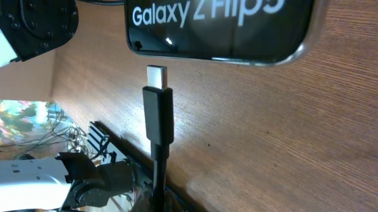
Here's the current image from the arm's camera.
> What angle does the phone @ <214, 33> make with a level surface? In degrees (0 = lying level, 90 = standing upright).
2°.
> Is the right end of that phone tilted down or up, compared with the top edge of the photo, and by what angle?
Down by 3°.
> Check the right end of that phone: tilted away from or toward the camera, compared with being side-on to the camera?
Toward.
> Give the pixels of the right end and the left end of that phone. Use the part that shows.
<319, 38> and <125, 29>
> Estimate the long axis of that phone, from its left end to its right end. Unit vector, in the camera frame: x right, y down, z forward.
(0.75, 0.27, -0.61)
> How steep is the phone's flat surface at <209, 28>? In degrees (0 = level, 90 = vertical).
13°.
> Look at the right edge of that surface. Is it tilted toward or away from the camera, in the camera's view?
Toward.
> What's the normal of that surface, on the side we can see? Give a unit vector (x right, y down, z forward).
(-0.66, 0.18, -0.73)
